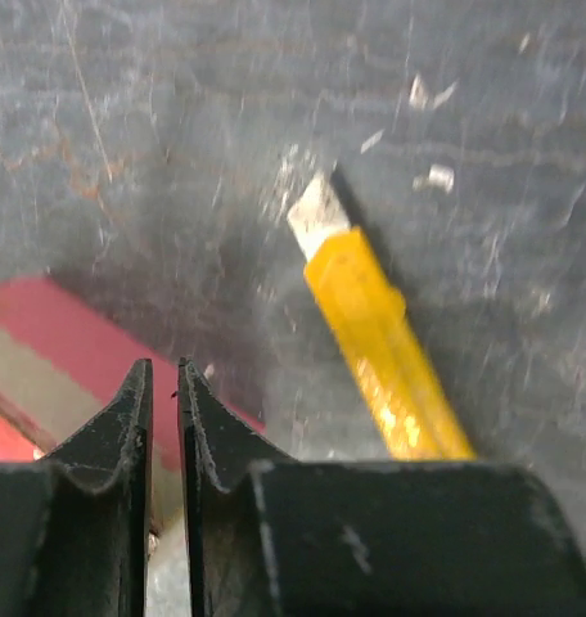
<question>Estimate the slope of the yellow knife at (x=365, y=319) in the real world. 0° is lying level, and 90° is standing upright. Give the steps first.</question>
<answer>Ends: lower (x=437, y=469); upper (x=299, y=182)
Axis, upper to lower (right, down, forward): [0.42, 0.91, 0.02]
Up: [-0.31, 0.22, -0.92]
Result: 3°</answer>
